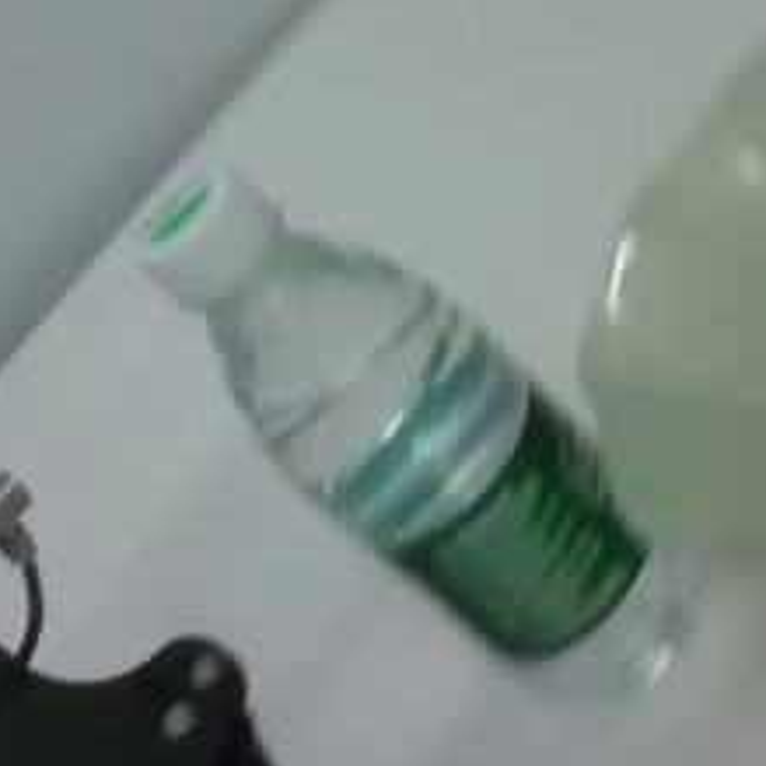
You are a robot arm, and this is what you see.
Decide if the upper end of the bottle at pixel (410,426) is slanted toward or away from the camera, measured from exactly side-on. toward the camera
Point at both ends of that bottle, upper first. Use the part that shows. (177,182) and (653,683)
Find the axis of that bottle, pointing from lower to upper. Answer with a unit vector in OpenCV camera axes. x=-0.64, y=-0.67, z=-0.36
